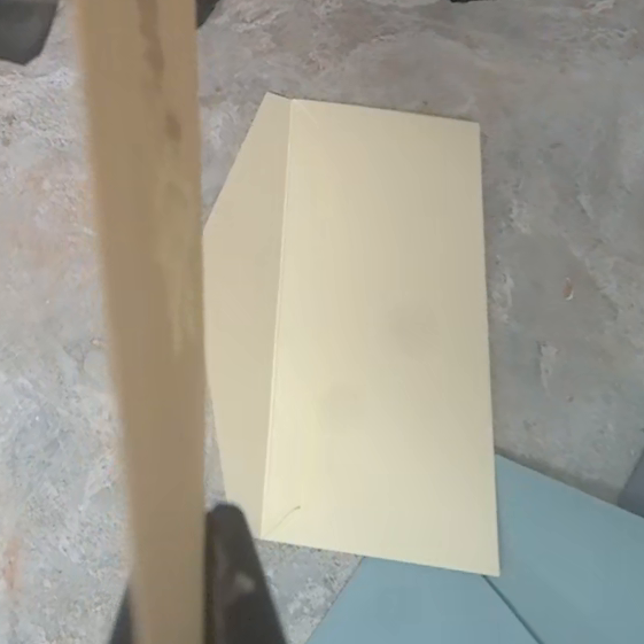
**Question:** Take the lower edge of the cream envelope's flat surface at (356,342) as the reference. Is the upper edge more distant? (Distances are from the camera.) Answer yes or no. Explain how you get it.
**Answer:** Normal (right, down, forward): (0.22, -0.22, -0.95)
Result: yes

